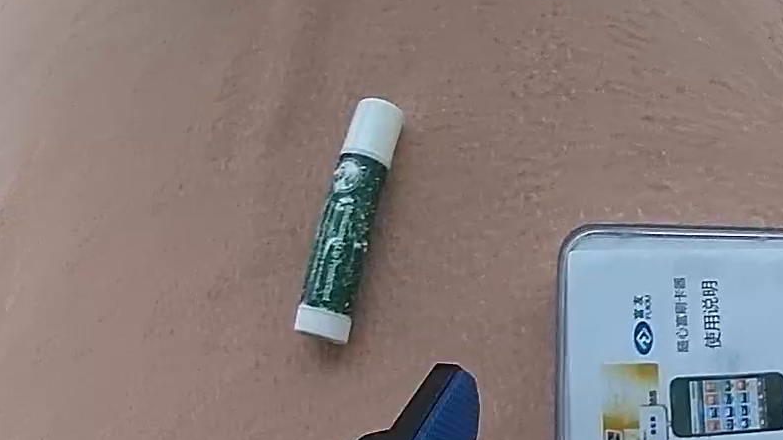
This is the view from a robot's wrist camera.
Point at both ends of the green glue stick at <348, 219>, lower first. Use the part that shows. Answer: <320, 341> and <384, 100>
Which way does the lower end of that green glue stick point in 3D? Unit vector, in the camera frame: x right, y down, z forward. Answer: [-0.24, 0.93, -0.28]
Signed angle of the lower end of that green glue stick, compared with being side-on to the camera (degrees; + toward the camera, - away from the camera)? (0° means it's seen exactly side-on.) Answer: 16
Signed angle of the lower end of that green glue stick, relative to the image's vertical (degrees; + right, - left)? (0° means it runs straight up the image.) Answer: -15
